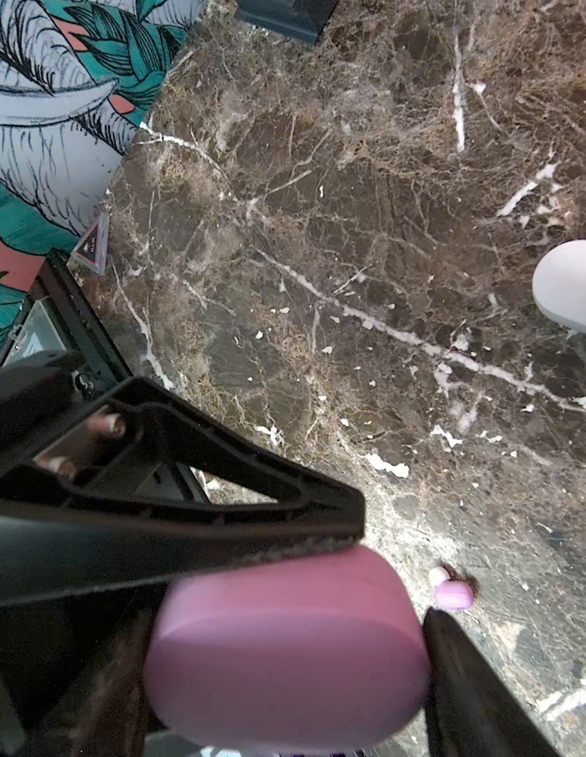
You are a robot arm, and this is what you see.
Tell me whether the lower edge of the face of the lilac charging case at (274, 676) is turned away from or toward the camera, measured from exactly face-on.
away from the camera

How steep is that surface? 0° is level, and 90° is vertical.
38 degrees

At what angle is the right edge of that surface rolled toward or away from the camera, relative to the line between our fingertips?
toward the camera by 1 degree

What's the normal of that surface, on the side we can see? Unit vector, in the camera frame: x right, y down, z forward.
x=0.02, y=0.20, z=-0.98

